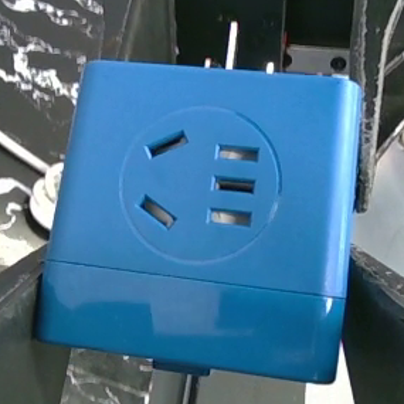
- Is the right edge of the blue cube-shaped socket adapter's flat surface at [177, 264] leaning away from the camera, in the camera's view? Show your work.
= Normal (right, down, forward): [-0.14, -0.18, -0.97]
Result: no
